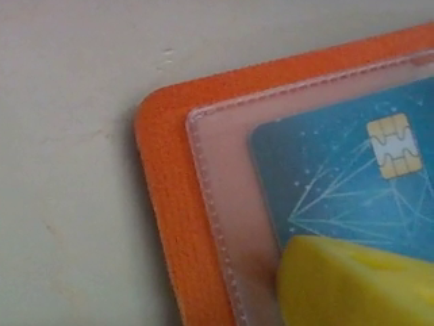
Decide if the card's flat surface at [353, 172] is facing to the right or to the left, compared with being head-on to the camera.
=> Right
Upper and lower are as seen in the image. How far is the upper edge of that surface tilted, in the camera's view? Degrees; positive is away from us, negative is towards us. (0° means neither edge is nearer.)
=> -2
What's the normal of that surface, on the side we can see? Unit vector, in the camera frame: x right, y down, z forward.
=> (0.36, 0.03, -0.93)
